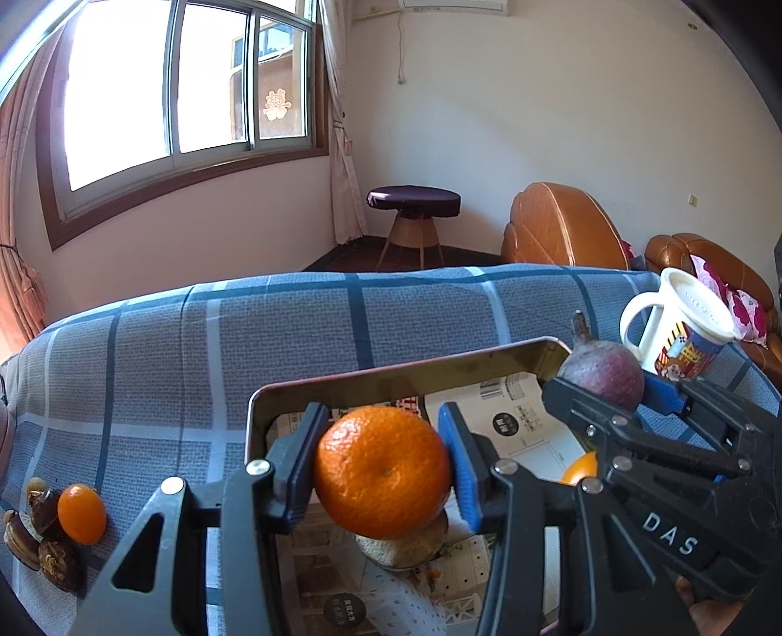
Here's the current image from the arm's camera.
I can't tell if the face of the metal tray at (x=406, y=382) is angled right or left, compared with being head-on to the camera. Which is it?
Right.
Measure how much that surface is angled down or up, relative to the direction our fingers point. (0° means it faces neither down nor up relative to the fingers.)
28° down.
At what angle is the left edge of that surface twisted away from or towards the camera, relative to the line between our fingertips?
14° towards.
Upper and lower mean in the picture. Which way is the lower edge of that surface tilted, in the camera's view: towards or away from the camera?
Away.
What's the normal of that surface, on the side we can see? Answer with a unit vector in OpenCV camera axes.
(0.26, 0.63, -0.73)
